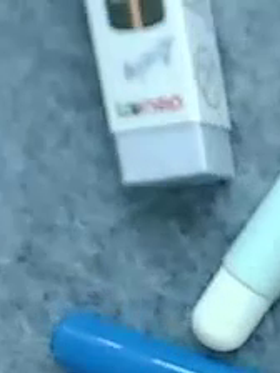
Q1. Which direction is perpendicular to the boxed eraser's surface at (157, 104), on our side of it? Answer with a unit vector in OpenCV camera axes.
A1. x=-0.38, y=0.02, z=-0.93

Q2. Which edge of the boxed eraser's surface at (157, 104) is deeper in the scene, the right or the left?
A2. The left edge

